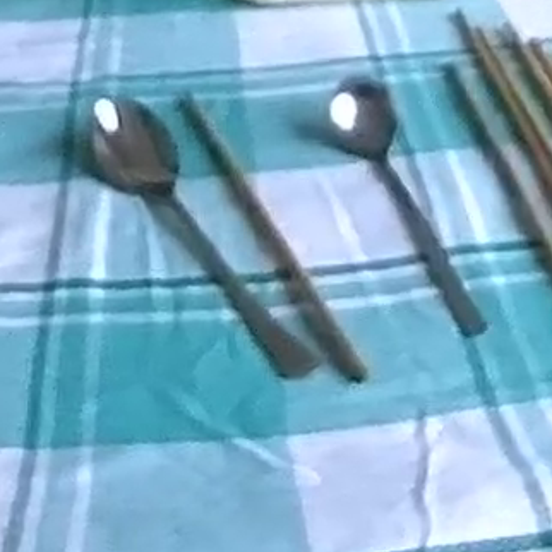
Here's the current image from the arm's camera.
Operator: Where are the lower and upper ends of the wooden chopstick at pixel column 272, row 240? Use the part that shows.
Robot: column 361, row 383 and column 185, row 96
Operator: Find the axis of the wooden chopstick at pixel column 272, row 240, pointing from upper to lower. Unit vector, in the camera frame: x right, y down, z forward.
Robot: [0.37, 0.63, -0.69]
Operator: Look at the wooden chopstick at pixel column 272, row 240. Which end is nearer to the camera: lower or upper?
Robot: Lower.
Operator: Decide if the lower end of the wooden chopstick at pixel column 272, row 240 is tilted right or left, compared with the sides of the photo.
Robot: Right.
